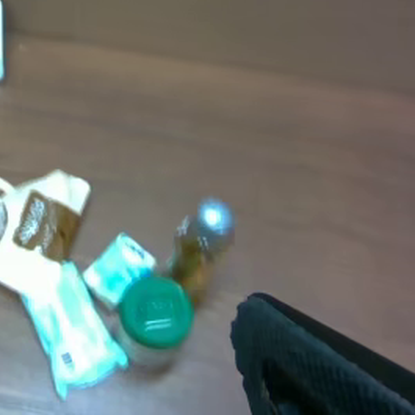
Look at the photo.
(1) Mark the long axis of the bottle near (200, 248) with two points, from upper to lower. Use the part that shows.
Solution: (220, 201) and (179, 295)
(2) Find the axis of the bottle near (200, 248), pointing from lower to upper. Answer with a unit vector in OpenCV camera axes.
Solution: x=0.25, y=-0.62, z=-0.74
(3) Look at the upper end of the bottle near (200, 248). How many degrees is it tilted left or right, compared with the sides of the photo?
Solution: 23 degrees right.
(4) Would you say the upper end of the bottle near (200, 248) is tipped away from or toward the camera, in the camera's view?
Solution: Toward.
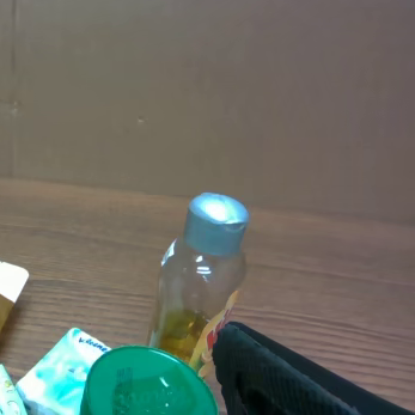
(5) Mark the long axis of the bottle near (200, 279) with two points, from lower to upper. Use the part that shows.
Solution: (173, 364) and (225, 195)
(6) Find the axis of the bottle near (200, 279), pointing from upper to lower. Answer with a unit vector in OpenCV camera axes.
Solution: x=-0.25, y=0.93, z=0.27
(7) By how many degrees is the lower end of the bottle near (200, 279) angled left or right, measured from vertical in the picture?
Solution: 17 degrees left.
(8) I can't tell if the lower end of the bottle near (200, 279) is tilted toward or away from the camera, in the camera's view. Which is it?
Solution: Away.
